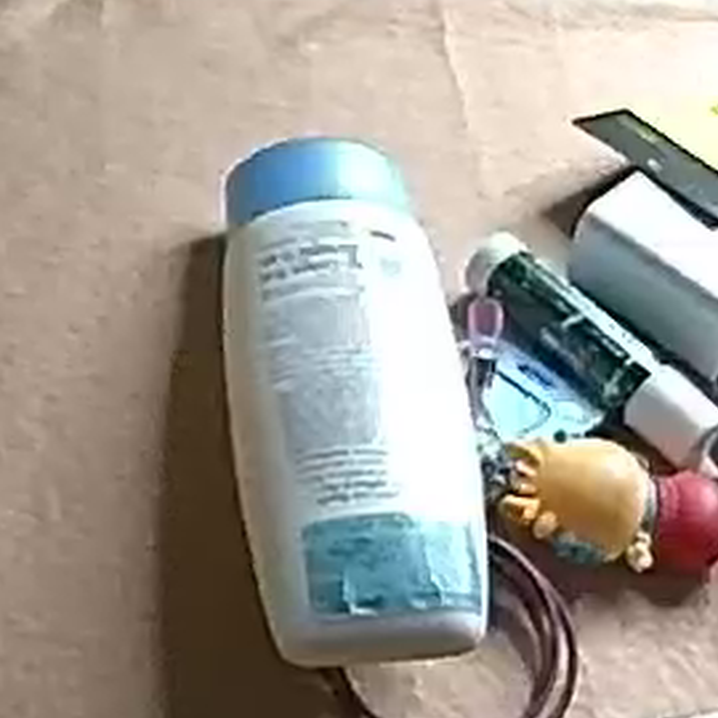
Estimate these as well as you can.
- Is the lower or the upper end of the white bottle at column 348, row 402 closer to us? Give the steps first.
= Ends: upper column 295, row 140; lower column 396, row 664
Axis, lower to upper (right, down, forward): [-0.14, -0.68, 0.72]
Result: the lower end
